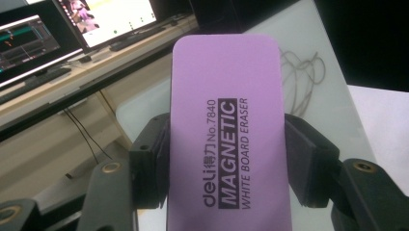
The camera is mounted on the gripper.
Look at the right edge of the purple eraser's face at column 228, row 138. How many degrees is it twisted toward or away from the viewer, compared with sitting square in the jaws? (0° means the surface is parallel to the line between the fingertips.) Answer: 0°.
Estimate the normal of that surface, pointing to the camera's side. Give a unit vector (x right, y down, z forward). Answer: x=-0.01, y=-0.14, z=-0.99
